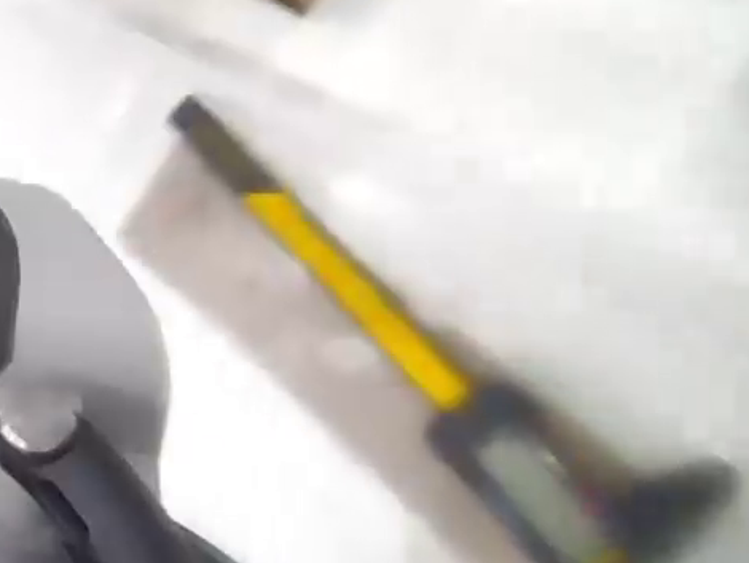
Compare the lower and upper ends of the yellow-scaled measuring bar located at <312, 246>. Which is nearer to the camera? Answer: The lower end
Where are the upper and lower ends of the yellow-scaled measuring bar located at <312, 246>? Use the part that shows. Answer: <179, 105> and <460, 405>
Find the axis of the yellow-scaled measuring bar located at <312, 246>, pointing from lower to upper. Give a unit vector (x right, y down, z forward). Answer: x=-0.64, y=-0.74, z=0.19
